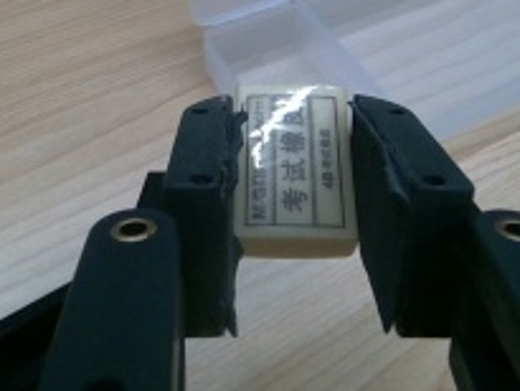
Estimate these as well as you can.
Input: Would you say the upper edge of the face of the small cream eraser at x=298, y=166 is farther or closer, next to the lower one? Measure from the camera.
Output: Farther.
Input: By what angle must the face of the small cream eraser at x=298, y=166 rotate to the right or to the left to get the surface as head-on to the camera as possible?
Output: Turn it left by 5°.
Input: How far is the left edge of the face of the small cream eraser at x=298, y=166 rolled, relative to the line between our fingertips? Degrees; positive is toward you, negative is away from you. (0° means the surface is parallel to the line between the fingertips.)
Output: -1
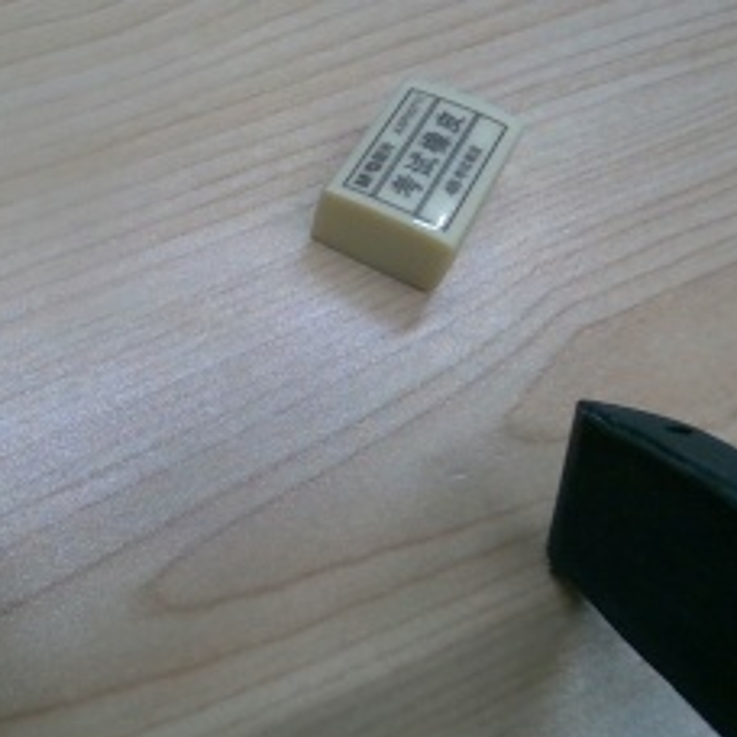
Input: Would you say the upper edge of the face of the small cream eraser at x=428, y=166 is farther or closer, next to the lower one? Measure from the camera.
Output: Farther.
